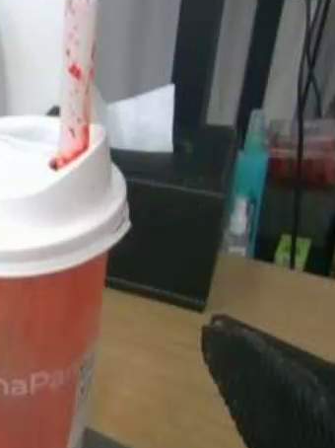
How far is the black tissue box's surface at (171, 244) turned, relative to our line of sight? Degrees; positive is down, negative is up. 23
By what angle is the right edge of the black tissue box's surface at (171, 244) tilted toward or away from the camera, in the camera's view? toward by 8 deg
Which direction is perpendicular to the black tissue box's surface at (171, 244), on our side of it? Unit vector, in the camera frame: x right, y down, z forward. x=-0.14, y=0.36, z=-0.92
